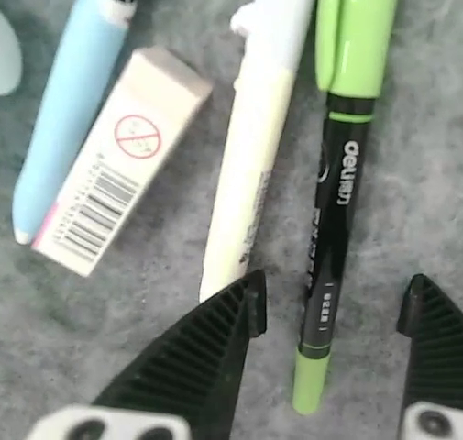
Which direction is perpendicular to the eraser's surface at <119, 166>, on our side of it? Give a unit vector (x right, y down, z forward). (-0.19, 0.44, -0.88)
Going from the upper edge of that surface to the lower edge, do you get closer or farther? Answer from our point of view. Farther
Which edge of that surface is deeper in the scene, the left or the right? The left edge
